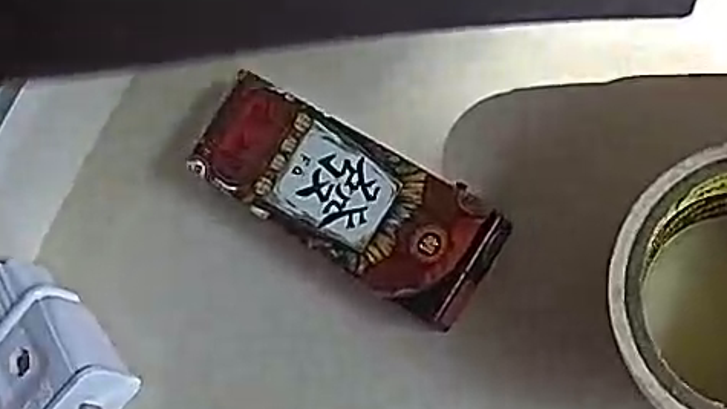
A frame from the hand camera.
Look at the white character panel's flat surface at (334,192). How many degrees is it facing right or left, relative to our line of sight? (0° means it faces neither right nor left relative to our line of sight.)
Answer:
Left by 24 deg
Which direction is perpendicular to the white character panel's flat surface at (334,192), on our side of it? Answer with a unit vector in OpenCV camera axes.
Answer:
[-0.36, -0.26, -0.90]
